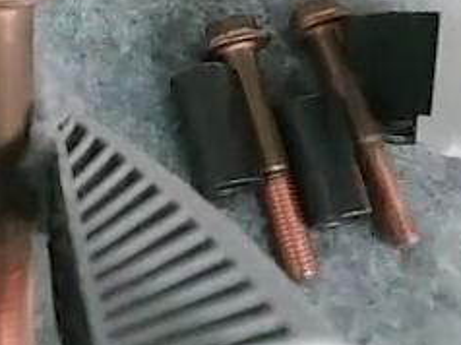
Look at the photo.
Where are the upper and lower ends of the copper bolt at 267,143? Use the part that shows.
232,16 and 305,281
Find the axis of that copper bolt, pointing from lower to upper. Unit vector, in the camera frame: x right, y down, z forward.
x=-0.22, y=-0.97, z=0.13
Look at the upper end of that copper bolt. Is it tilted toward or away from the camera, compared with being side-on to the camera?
Away
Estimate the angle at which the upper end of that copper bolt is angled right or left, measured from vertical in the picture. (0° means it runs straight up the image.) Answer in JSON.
{"direction": "left", "degrees": 15}
